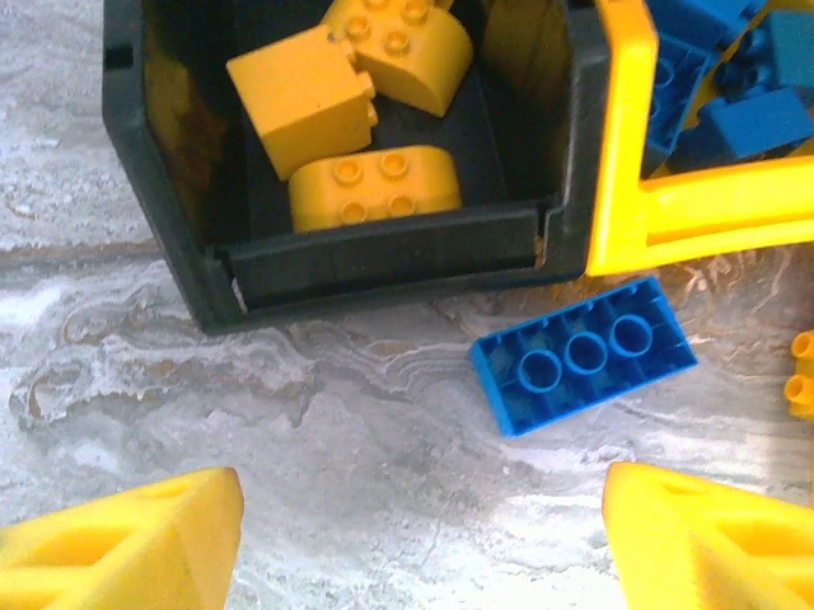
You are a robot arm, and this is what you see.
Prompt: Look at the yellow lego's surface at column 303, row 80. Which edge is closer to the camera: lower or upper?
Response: lower

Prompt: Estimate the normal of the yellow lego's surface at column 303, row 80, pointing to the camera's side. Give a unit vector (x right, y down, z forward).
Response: x=0.02, y=-0.25, z=-0.97

